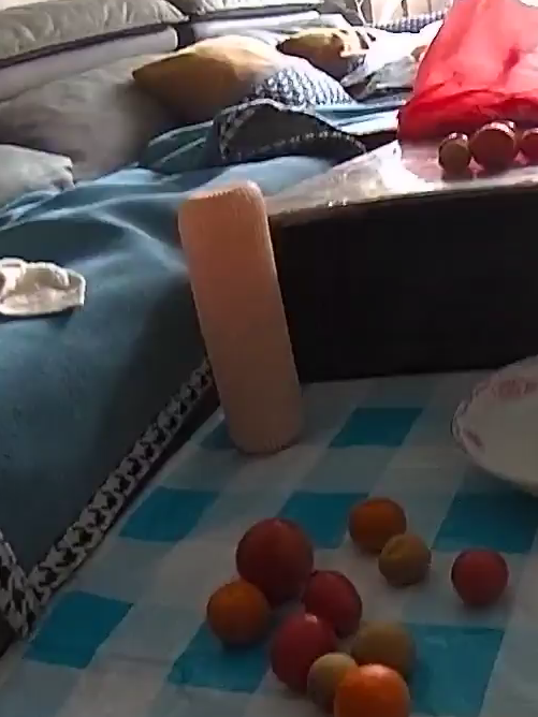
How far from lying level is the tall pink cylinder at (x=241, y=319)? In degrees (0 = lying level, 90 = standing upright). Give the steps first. Ends: upper (x=218, y=187); lower (x=271, y=451)
Axis, lower to upper (right, down, forward): (-0.22, -0.94, -0.27)
Up: (-0.23, -0.93, -0.30)
Result: 88°.
